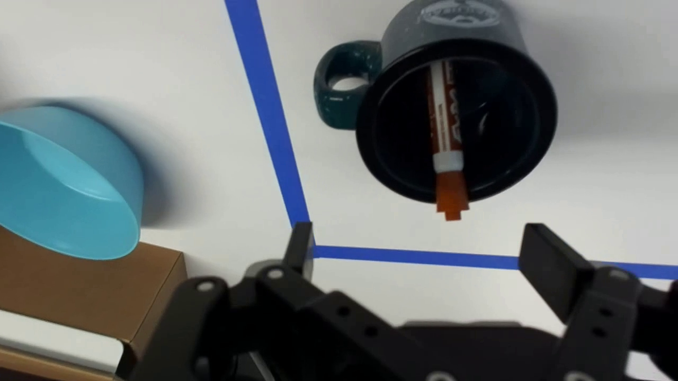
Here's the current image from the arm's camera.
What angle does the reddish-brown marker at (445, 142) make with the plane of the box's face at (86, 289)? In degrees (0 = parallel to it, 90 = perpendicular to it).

40 deg.

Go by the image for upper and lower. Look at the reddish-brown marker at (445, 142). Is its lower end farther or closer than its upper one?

Closer.

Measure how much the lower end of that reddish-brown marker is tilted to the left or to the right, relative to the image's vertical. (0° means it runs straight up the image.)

6 deg right.

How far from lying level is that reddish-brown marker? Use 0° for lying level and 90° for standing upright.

47 deg.

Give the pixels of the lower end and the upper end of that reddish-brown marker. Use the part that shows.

(454, 221) and (436, 61)

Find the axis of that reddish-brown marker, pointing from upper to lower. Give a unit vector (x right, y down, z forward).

[0.09, 0.99, -0.08]

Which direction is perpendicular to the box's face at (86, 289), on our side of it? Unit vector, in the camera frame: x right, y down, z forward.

[0.18, -0.72, -0.67]

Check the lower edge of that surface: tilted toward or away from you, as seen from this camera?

Toward.

